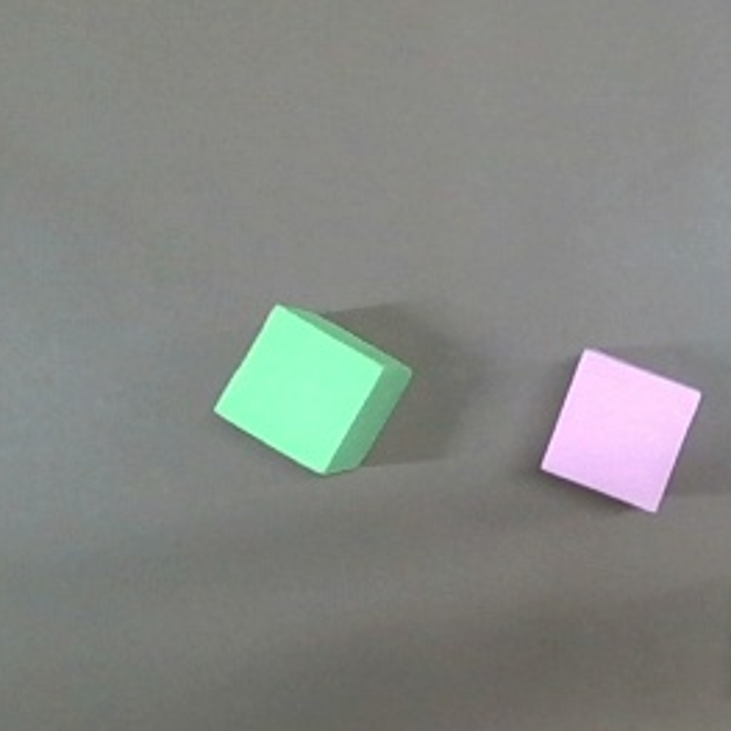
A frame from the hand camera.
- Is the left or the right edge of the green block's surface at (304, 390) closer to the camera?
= the right edge
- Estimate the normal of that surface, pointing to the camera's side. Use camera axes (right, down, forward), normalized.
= [-0.30, -0.02, -0.95]
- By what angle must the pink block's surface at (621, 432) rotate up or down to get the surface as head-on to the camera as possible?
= turn it up by 4°
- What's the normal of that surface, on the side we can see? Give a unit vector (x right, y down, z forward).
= [-0.32, 0.01, -0.95]
